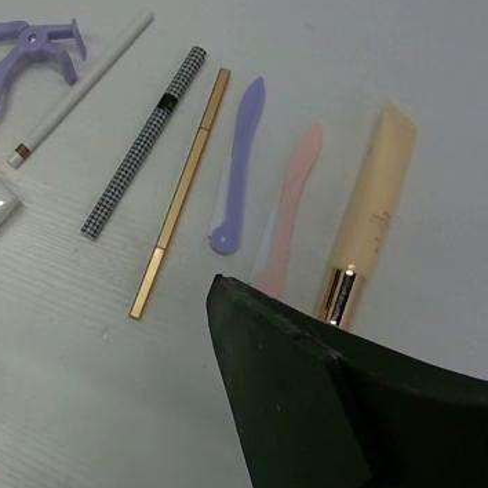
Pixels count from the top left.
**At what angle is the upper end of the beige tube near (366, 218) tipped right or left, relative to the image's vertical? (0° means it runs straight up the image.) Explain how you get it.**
Ends: upper (406, 106); lower (329, 324)
Result: 19° right.

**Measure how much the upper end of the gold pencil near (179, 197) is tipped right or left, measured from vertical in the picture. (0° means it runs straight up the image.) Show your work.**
Ends: upper (226, 69); lower (134, 319)
Result: 20° right.

